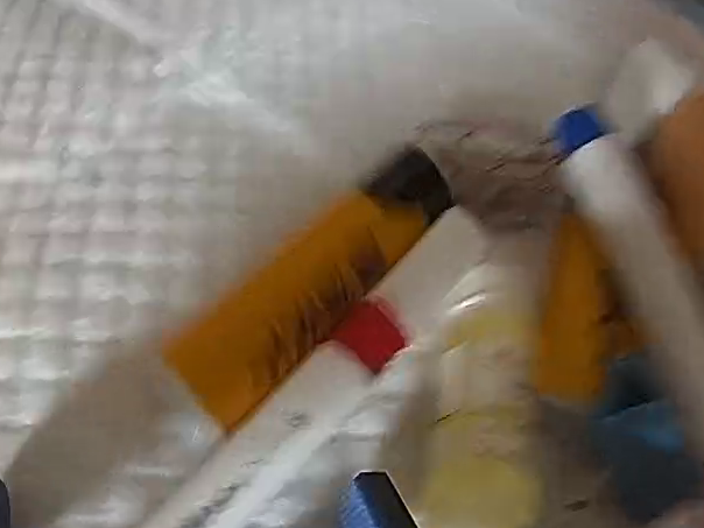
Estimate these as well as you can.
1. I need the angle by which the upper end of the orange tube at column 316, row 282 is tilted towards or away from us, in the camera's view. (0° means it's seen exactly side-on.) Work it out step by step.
Ends: upper column 435, row 160; lower column 194, row 403
Axis, lower to upper (right, down, forward): [0.57, -0.59, 0.57]
Result: 34° away from us
